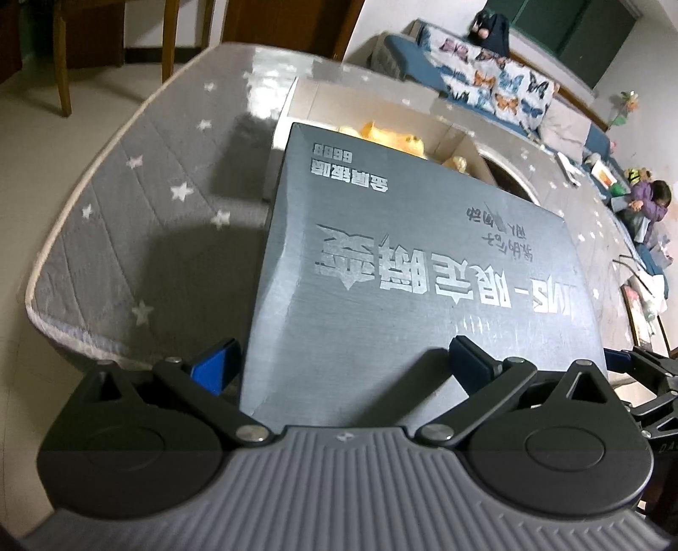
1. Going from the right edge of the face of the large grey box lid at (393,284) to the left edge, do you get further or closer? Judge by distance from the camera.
Closer.
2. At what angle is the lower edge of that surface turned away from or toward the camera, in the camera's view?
Toward by 25°.
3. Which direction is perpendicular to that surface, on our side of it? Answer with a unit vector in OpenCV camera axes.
x=0.27, y=-0.41, z=-0.87
